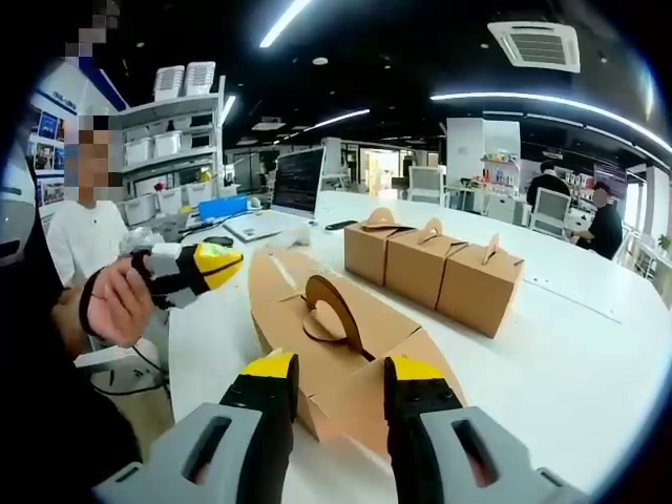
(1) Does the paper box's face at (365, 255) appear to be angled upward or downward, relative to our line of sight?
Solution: Down
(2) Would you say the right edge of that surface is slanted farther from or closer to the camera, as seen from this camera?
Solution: Closer
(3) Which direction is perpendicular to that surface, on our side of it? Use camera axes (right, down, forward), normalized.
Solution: [-0.78, 0.25, -0.57]
